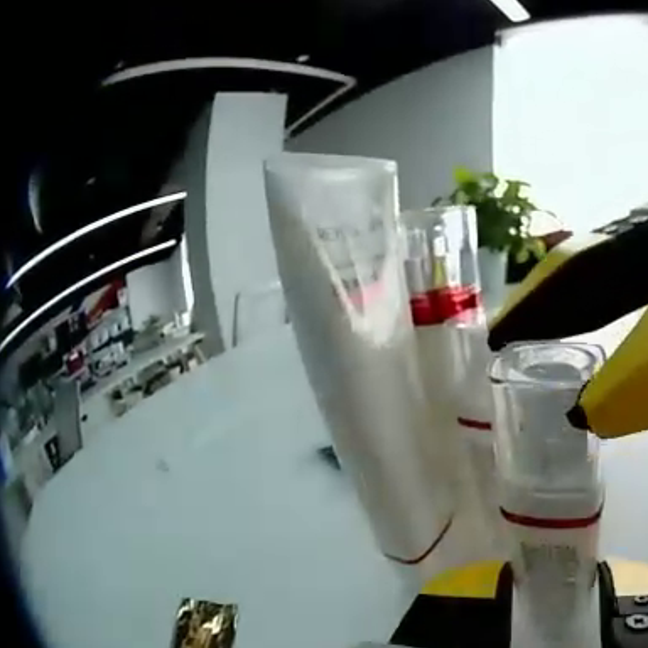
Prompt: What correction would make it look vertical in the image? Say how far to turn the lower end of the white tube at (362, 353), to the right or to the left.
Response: turn it to the left by 14 deg

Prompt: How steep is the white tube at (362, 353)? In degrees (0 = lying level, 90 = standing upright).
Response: 85 deg

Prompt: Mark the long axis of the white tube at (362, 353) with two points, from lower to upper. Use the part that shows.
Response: (434, 557) and (330, 141)

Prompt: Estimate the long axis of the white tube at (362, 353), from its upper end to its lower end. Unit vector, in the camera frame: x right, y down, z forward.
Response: [0.27, 0.96, 0.07]

